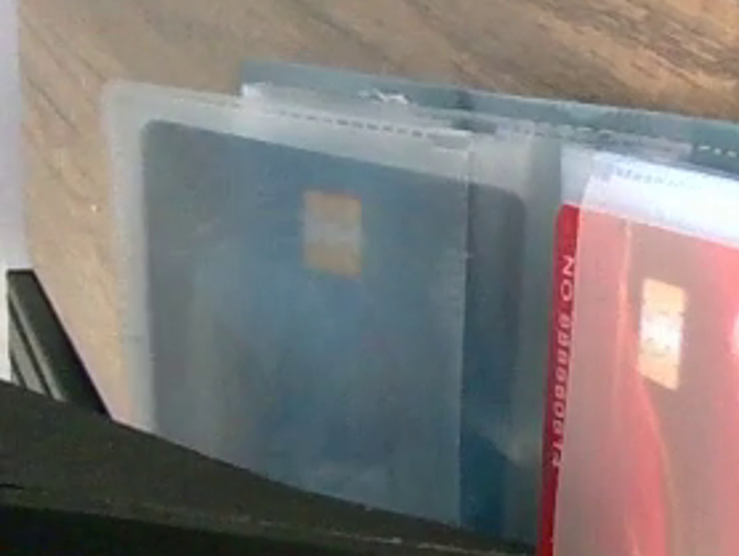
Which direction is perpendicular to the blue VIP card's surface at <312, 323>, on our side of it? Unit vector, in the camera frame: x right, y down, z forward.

(-0.55, 0.21, -0.81)

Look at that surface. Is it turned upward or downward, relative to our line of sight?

Down.

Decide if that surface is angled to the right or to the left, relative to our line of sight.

Left.

